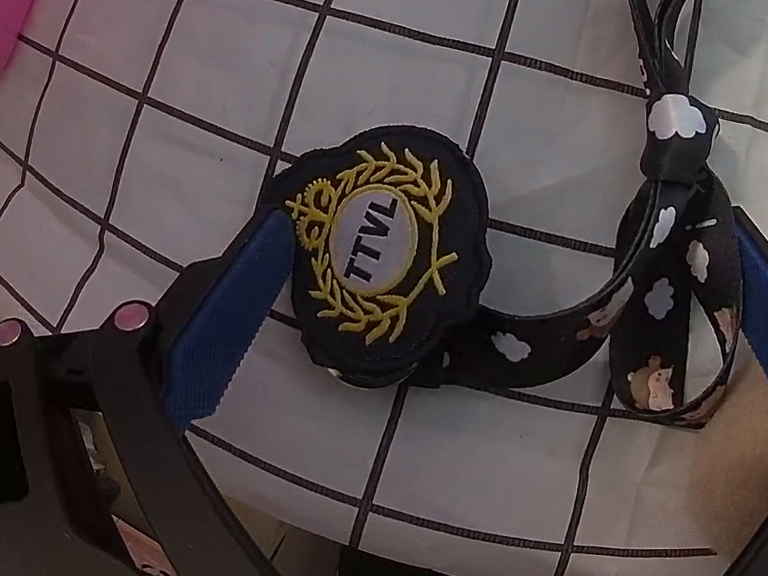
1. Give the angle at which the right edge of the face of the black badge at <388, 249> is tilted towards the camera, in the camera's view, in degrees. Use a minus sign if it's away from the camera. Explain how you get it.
Normal (right, down, forward): (-0.37, 0.06, -0.93)
Result: 21
